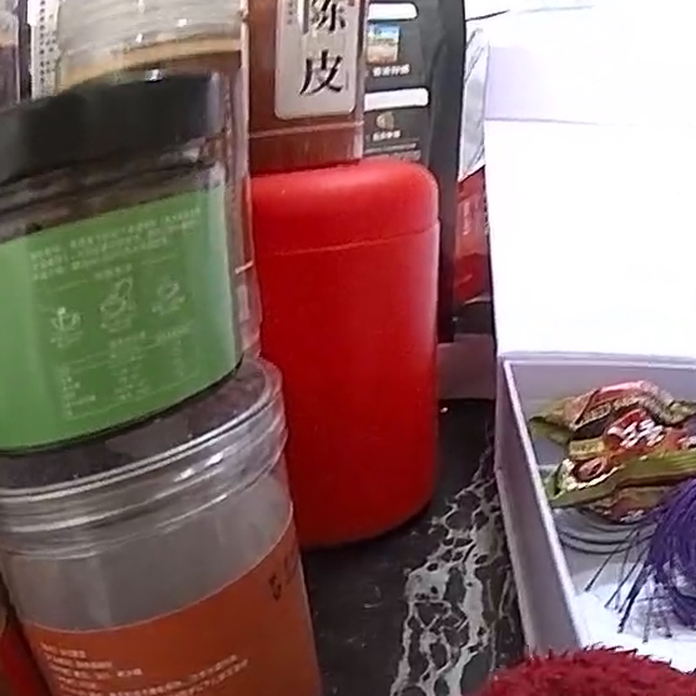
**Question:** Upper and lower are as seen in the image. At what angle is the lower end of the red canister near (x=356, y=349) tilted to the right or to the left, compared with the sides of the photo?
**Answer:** 4 degrees right

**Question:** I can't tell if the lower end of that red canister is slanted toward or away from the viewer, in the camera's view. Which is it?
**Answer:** Away

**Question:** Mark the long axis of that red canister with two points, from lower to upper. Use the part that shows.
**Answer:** (x=372, y=539) and (x=348, y=160)

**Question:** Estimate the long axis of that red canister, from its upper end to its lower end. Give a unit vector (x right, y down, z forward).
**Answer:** [0.09, 0.96, 0.27]

